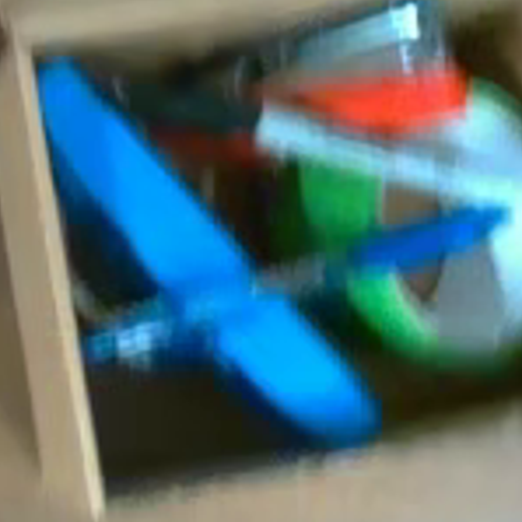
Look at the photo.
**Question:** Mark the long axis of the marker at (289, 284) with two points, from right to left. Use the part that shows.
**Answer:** (507, 214) and (83, 350)

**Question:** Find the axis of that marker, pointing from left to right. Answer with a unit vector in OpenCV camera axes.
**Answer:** (0.91, -0.30, 0.28)

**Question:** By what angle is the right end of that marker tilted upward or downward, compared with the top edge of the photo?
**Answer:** Up by 18°

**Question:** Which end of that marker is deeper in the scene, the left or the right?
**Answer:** Right

